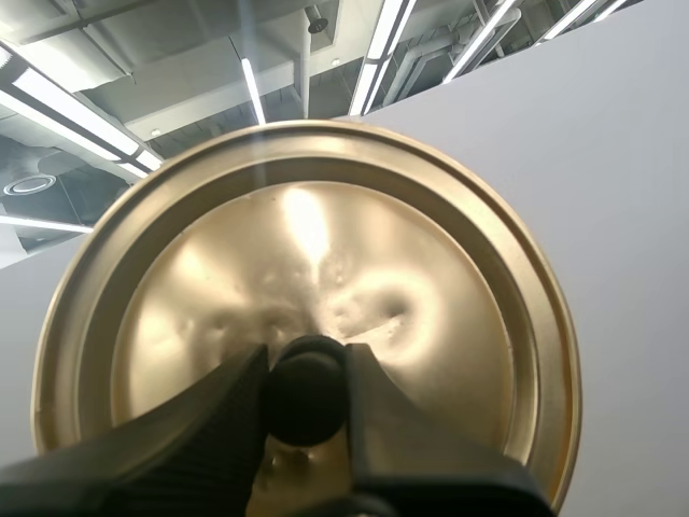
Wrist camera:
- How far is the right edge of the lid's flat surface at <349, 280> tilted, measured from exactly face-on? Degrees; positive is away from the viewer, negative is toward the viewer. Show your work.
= Normal (right, down, forward): (0.02, -0.08, -1.00)
Result: 2
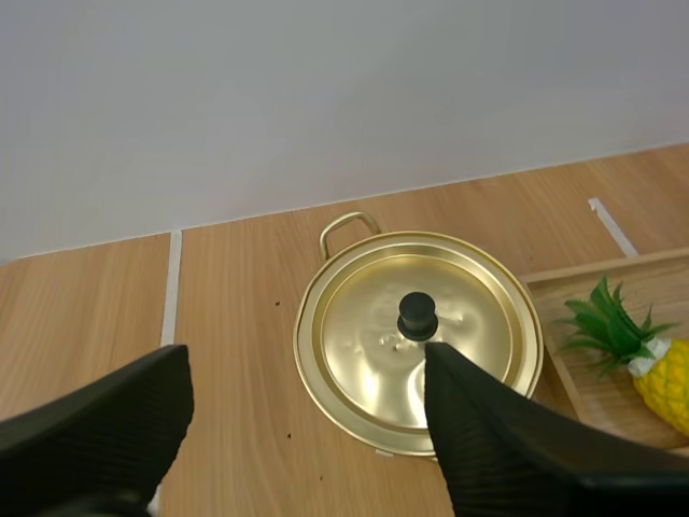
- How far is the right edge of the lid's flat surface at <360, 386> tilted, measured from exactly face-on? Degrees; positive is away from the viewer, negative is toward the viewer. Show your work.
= Normal (right, down, forward): (-0.06, -0.58, -0.81)
Result: -2
